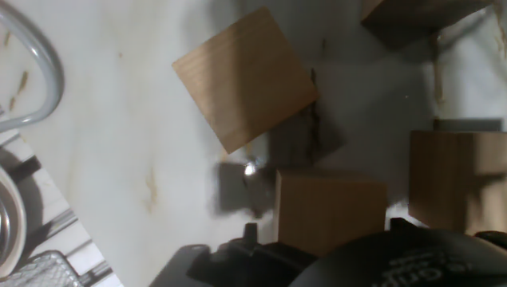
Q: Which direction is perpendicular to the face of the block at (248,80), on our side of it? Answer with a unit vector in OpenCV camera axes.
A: (-0.02, 0.04, -1.00)
